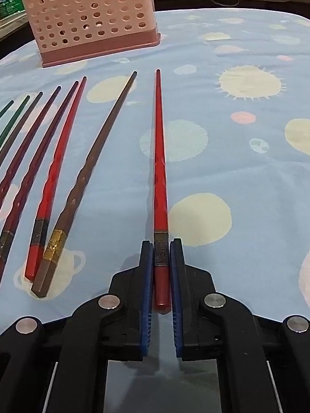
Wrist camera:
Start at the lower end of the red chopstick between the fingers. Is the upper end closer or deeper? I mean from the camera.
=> Deeper
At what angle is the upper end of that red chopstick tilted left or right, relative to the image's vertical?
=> 1 degree left
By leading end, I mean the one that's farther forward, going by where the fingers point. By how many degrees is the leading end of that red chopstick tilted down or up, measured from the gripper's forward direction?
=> 30 degrees up
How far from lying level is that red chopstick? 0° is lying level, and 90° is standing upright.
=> 3 degrees
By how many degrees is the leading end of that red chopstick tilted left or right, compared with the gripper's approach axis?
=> 1 degree left
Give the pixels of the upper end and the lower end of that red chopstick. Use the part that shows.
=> 158,69 and 162,313
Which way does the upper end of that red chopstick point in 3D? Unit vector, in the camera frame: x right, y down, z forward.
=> (0.00, -0.76, 0.65)
